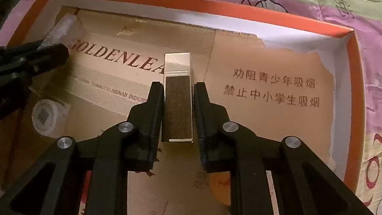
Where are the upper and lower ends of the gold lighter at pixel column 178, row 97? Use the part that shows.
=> column 179, row 52 and column 177, row 142
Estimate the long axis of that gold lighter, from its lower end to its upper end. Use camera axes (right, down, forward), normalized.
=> [-0.02, -0.92, 0.39]
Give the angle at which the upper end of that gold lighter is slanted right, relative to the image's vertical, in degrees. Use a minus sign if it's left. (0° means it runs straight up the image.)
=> 1
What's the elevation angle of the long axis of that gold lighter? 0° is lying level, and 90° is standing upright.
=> 8°
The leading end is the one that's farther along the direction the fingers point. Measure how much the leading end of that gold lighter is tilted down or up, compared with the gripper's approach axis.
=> 32° up
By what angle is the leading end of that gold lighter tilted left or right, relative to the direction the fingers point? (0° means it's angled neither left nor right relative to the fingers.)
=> 1° right
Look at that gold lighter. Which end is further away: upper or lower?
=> the upper end
